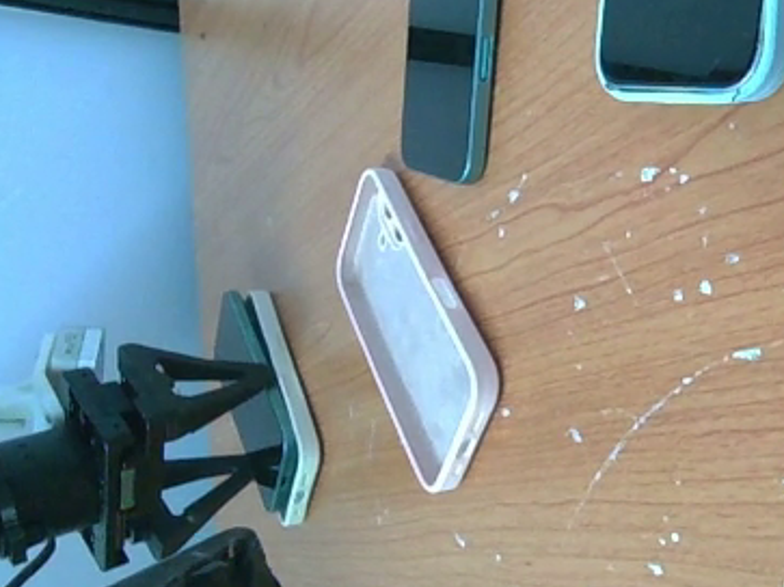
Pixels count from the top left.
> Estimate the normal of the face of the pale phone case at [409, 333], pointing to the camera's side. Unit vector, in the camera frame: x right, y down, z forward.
x=-0.92, y=0.02, z=-0.39
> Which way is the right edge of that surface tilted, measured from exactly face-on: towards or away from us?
towards us
